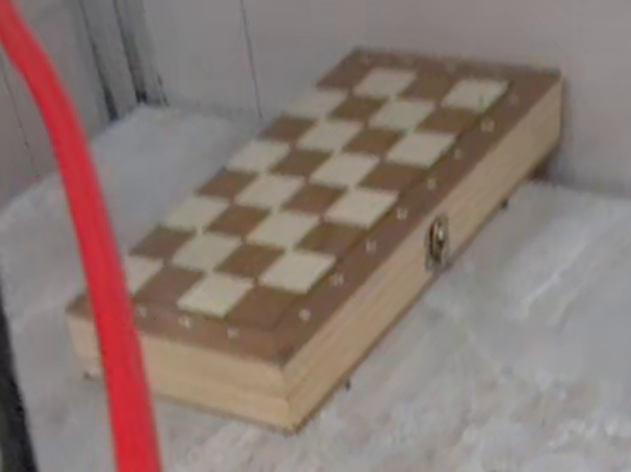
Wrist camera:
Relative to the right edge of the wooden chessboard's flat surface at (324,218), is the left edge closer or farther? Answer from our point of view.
Farther.
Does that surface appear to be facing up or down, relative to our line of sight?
Up.
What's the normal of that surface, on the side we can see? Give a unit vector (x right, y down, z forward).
x=-0.15, y=-0.88, z=-0.45
